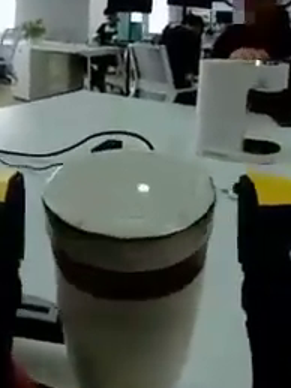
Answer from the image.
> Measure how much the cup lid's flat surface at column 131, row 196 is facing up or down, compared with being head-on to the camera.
44 degrees up
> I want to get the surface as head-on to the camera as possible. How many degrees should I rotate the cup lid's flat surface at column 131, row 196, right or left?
0 degrees
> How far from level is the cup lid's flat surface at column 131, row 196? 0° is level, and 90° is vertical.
16 degrees
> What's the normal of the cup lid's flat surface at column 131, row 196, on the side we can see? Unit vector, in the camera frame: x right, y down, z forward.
x=0.03, y=-0.70, z=-0.72
